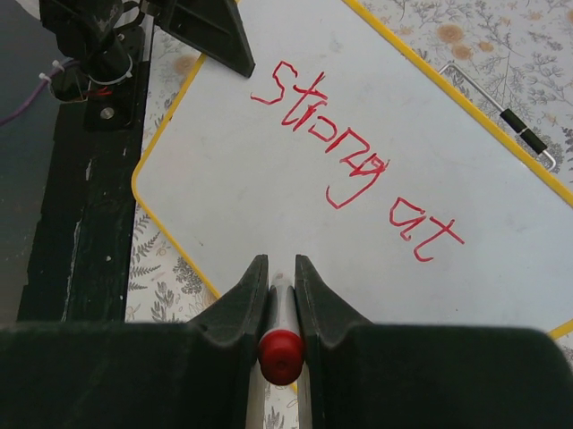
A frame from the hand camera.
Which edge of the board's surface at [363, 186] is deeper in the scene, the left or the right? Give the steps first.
Normal (right, down, forward): x=-0.41, y=0.15, z=-0.90
Result: Left.
